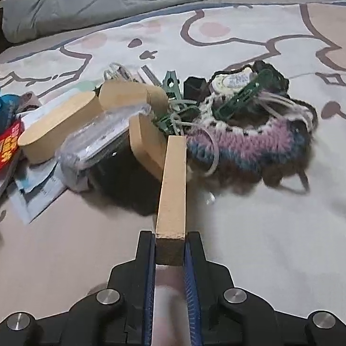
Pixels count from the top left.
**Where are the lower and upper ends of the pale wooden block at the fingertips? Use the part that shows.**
(168, 265) and (177, 136)

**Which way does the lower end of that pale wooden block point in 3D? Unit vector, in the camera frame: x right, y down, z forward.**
x=-0.05, y=0.58, z=-0.81

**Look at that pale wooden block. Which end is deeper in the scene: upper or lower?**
Upper.

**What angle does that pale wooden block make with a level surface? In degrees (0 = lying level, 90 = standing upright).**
9°.

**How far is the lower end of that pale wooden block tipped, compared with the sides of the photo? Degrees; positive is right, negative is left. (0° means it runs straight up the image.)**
-4

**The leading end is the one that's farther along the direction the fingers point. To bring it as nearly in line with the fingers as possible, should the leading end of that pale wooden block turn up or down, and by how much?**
Turn it 20° down.

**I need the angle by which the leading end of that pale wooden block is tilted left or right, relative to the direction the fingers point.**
4° right.

